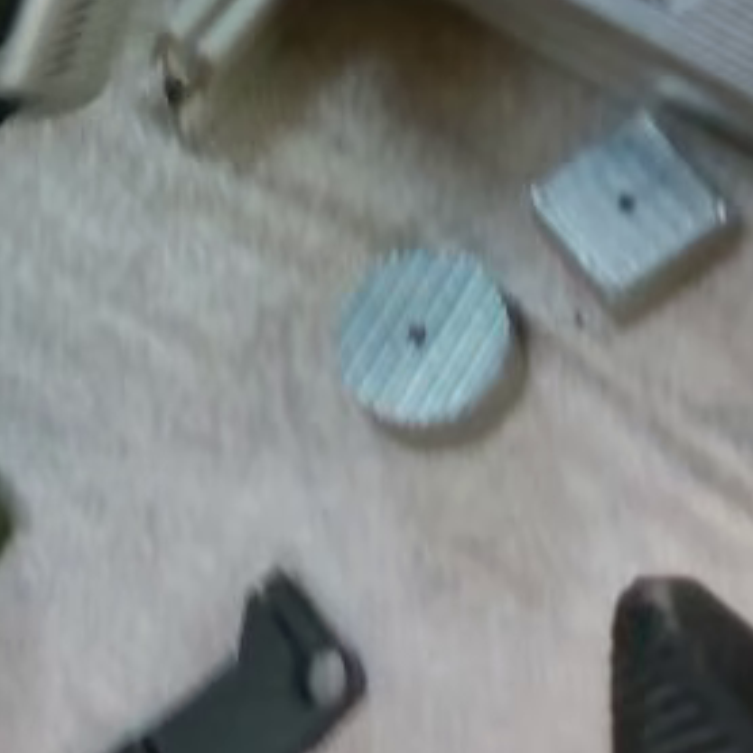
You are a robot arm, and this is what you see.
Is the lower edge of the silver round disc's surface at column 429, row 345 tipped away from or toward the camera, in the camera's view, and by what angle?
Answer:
Toward by 20°.
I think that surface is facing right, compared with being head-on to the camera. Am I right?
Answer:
No.
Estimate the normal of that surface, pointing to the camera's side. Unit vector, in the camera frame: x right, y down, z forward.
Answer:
(-0.26, -0.31, -0.91)
